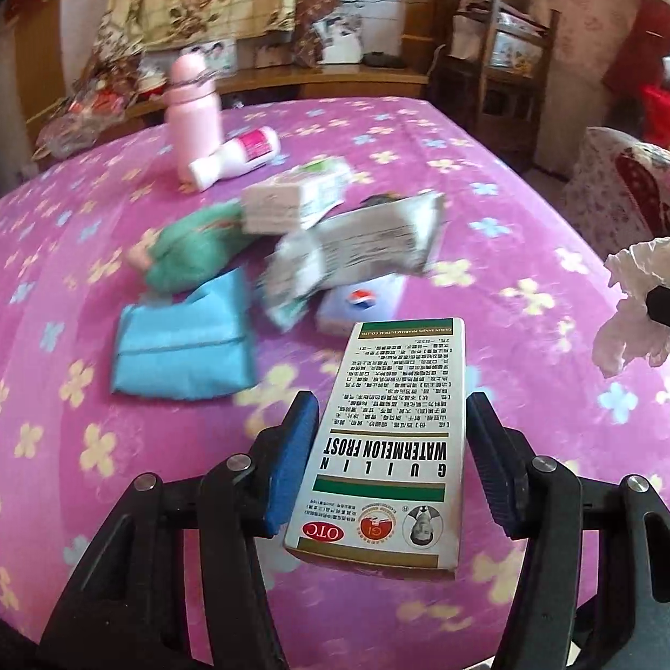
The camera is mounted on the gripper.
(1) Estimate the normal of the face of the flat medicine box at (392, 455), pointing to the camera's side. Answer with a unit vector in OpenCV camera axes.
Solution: x=-0.26, y=-0.78, z=-0.57
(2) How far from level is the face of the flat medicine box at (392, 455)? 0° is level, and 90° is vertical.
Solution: 22°
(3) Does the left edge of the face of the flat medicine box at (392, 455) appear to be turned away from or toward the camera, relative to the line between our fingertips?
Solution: away from the camera
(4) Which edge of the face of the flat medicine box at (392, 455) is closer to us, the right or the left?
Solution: the right edge
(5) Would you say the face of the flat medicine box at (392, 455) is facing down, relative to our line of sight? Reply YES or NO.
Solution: NO
